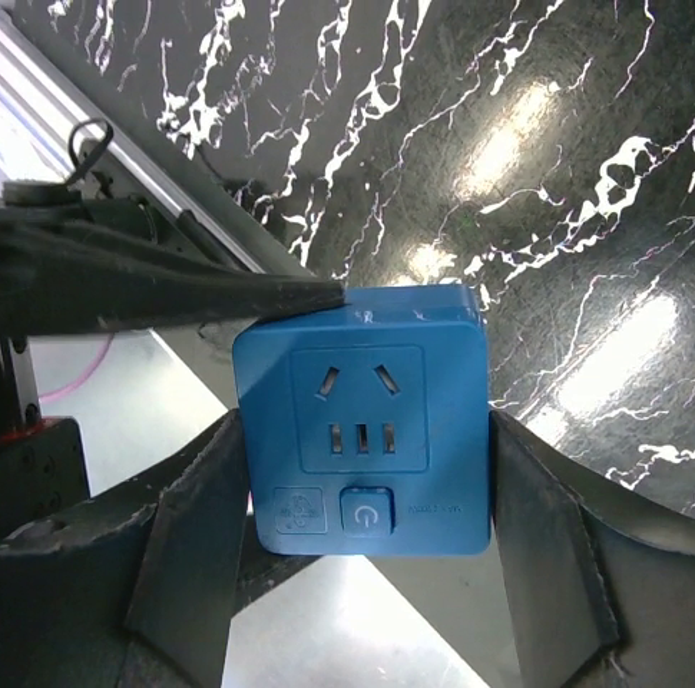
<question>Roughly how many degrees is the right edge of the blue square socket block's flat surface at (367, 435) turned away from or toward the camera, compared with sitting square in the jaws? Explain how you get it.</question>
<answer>Normal (right, down, forward): x=-0.17, y=0.22, z=-0.96
Line between the fingertips: x=1.00, y=-0.01, z=-0.06
Result: 7 deg toward</answer>
